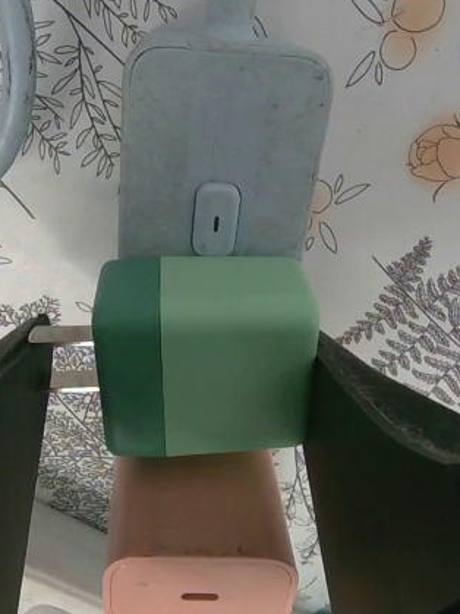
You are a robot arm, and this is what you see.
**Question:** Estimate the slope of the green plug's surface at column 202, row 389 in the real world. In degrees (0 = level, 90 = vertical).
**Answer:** 6°.

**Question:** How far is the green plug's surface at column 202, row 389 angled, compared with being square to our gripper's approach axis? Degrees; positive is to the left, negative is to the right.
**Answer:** -1

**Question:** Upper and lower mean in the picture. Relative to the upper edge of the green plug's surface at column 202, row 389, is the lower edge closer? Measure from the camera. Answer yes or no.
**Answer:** No.

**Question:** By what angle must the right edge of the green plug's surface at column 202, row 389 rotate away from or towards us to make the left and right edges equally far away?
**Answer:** Turn it 3° towards us.

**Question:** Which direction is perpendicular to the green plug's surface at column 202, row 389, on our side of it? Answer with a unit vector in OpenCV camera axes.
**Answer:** (0.09, 0.46, -0.88)

